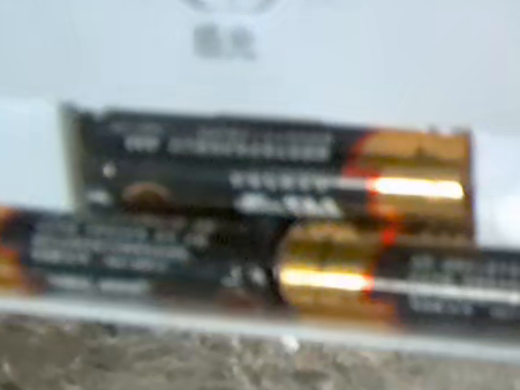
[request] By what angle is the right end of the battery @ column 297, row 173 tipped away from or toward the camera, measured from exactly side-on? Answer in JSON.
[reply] {"direction": "toward", "degrees": 35}
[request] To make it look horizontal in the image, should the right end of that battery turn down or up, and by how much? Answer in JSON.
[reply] {"turn": "up", "degrees": 6}
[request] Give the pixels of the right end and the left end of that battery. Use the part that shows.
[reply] column 477, row 192 and column 72, row 151
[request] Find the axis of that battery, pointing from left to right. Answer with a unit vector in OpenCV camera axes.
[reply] [0.81, 0.11, -0.58]
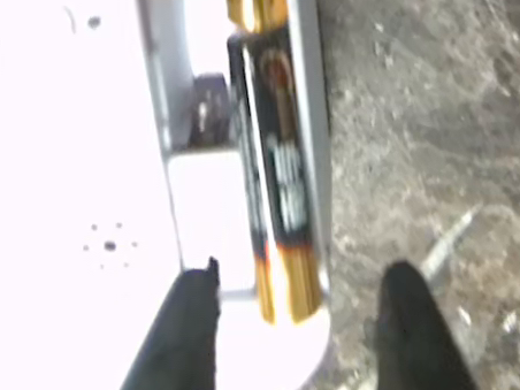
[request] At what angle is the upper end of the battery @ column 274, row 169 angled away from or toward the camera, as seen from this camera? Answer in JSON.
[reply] {"direction": "toward", "degrees": 29}
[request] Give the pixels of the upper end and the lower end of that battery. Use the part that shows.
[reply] column 257, row 32 and column 293, row 324
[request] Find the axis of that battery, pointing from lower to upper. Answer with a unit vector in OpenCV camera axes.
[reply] [-0.13, -0.86, -0.50]
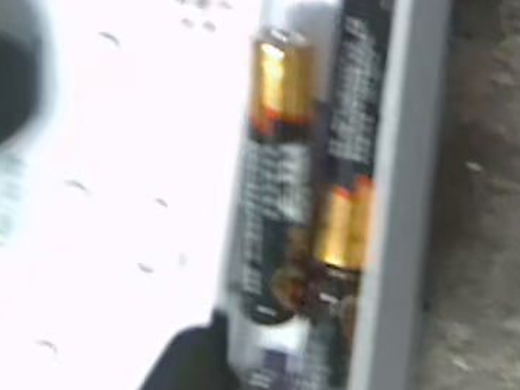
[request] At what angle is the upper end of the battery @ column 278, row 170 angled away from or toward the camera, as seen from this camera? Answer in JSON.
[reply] {"direction": "toward", "degrees": 8}
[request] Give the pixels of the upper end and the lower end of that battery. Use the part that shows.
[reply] column 287, row 28 and column 268, row 324
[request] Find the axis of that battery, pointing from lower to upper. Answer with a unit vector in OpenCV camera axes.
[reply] [0.05, -0.99, -0.16]
